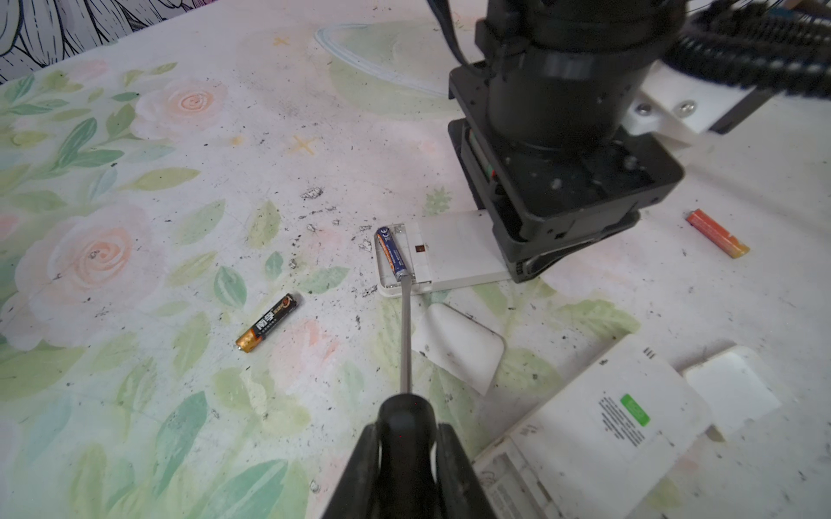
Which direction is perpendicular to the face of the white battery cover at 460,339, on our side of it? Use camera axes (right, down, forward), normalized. x=0.07, y=-0.59, z=-0.80
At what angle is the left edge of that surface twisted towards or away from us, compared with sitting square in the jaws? Towards us by 3 deg.
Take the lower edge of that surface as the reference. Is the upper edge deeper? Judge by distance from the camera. Yes.
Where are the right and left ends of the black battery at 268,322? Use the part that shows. 294,296 and 239,349
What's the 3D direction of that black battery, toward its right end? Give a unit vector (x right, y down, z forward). x=0.65, y=-0.66, z=0.39
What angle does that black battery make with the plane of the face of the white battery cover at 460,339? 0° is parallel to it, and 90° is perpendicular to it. 7 deg.
